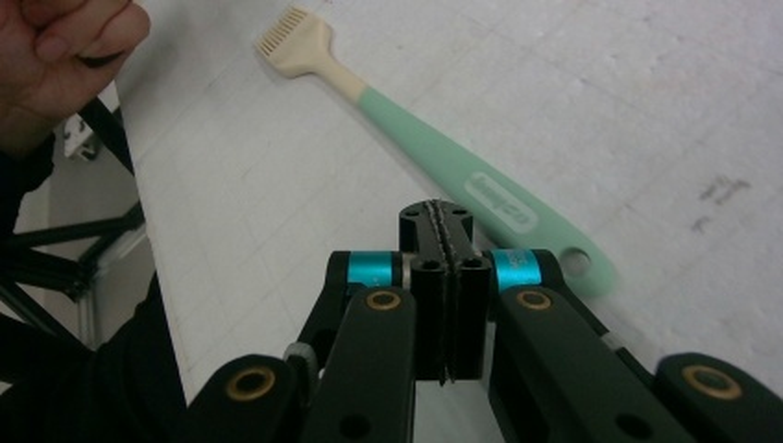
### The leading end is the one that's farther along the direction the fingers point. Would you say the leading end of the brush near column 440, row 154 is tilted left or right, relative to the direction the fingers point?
Left

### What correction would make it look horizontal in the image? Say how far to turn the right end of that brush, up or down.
Turn it up by 39°

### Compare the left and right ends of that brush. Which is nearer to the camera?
Right

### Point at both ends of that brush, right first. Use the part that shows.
column 608, row 290 and column 270, row 19

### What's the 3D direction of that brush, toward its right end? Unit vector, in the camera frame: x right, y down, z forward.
[0.54, 0.60, -0.59]

